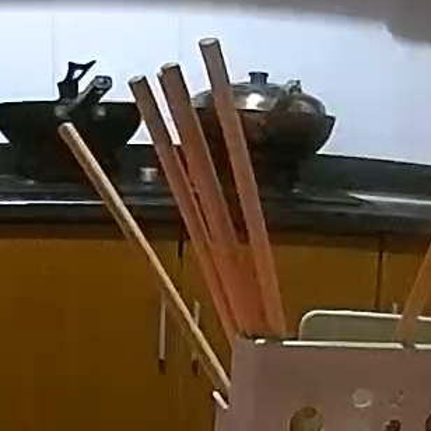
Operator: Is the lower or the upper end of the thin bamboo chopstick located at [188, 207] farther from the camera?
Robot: Lower.
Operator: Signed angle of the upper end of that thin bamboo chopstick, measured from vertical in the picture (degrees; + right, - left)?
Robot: -21
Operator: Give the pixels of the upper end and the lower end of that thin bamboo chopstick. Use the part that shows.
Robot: [137, 76] and [236, 340]
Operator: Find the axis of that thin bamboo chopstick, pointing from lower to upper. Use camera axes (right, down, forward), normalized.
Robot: [-0.29, -0.86, -0.42]
